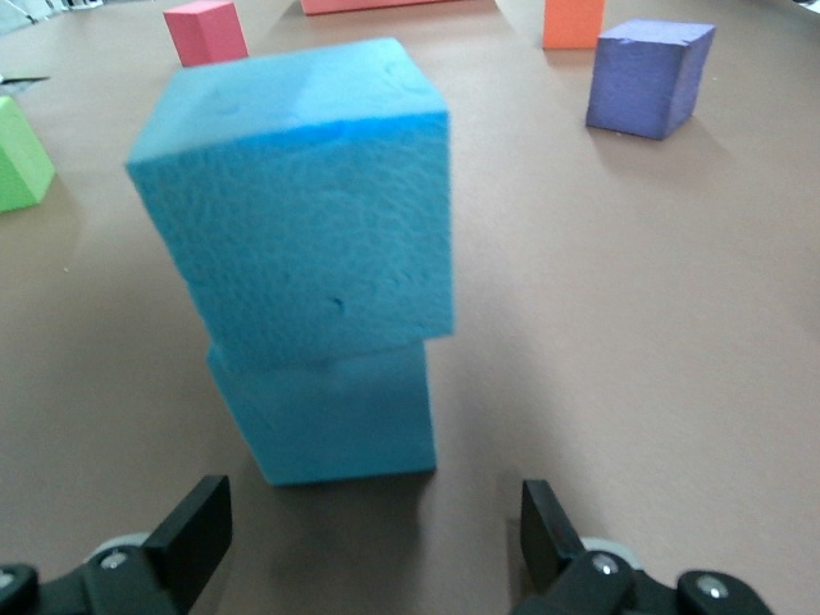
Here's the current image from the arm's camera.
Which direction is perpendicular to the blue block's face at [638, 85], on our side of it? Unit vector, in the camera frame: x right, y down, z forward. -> (-0.66, 0.54, -0.53)
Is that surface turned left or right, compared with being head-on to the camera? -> Left
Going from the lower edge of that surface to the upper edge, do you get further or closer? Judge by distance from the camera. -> Closer
